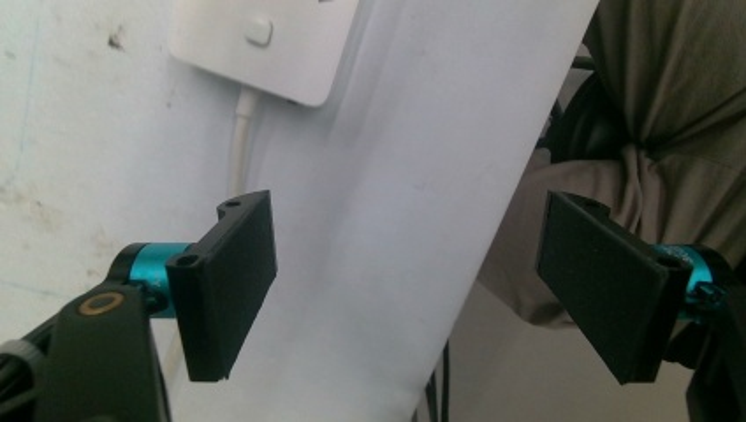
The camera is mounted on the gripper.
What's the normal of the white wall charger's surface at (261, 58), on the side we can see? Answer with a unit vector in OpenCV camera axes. [0.06, 0.24, -0.97]
